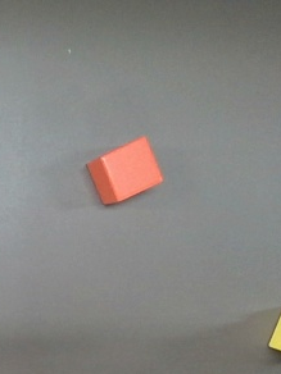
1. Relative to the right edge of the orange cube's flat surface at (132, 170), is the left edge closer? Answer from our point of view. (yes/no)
yes
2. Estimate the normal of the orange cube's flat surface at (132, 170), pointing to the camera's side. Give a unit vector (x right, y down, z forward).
[0.38, 0.06, -0.92]
